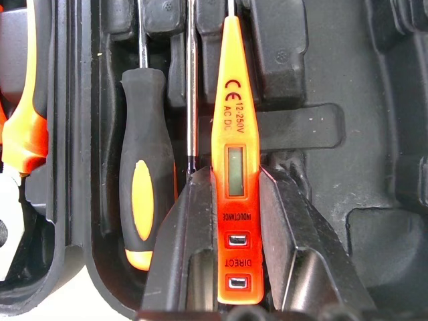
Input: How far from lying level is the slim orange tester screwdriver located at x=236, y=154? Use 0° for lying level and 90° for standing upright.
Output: 3 degrees.
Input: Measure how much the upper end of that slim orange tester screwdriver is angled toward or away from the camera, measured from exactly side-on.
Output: Away by 4 degrees.
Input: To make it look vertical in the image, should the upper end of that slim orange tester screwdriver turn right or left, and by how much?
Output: Turn it right by 2 degrees.
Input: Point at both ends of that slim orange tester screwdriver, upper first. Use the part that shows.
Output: x=231, y=0 and x=240, y=304
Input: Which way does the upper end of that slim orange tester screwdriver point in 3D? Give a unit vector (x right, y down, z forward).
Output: x=-0.03, y=-1.00, z=0.04
